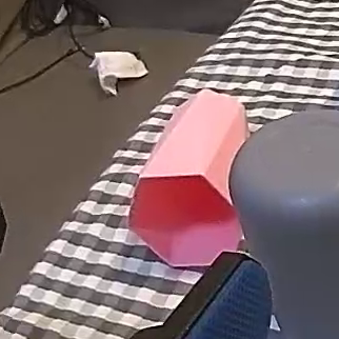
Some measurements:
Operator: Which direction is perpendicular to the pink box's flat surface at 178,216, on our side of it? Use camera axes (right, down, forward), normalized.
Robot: [-0.19, 0.58, -0.79]
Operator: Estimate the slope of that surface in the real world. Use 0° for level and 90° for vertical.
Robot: 87 degrees
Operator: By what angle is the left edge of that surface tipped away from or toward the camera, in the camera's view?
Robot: 13 degrees away
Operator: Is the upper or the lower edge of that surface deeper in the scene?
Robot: Lower
